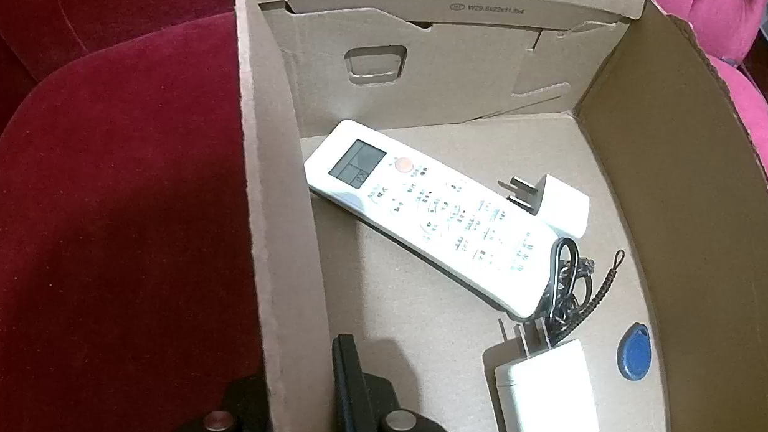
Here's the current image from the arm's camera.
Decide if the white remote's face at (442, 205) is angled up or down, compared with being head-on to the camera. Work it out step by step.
Normal (right, down, forward): [0.01, -0.46, -0.89]
Result: up
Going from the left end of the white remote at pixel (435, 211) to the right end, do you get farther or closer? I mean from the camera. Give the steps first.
Ends: right (551, 285); left (313, 146)
Axis, left to right (right, down, forward): [0.84, 0.49, -0.25]
Result: closer
